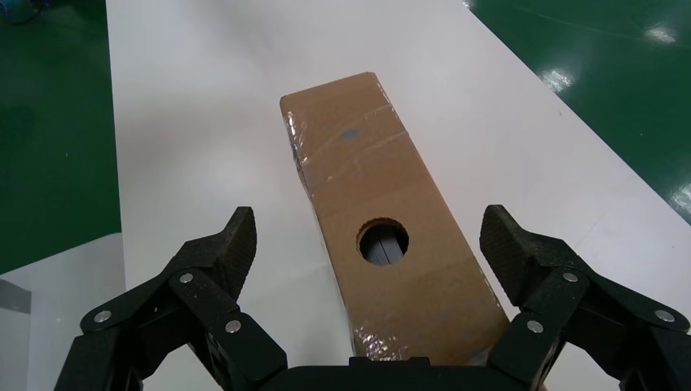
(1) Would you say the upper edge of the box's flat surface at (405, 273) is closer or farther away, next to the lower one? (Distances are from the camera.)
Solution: farther away
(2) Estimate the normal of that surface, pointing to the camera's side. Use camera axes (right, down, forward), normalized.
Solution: (-0.08, -0.44, -0.89)
